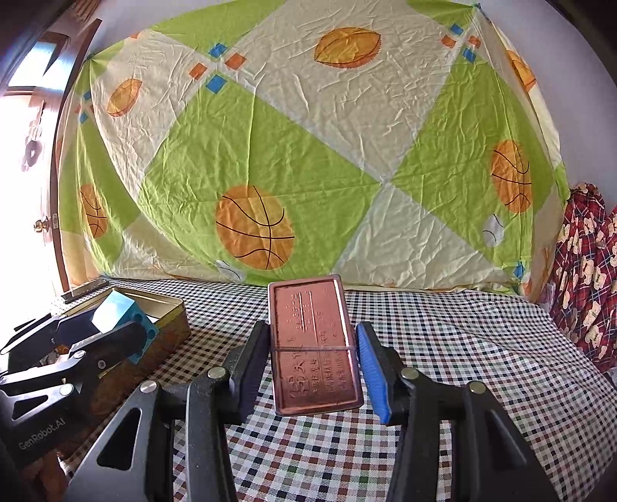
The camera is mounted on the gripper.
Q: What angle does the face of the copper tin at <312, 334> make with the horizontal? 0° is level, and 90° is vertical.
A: 40°
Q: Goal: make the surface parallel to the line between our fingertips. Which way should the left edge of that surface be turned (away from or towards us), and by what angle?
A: turn it 3° towards us
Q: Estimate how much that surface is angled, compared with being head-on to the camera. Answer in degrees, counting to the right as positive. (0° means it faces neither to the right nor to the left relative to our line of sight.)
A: -3
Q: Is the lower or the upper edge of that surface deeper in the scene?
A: the upper edge
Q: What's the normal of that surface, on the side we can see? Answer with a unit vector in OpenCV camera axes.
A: [-0.06, -0.59, -0.80]
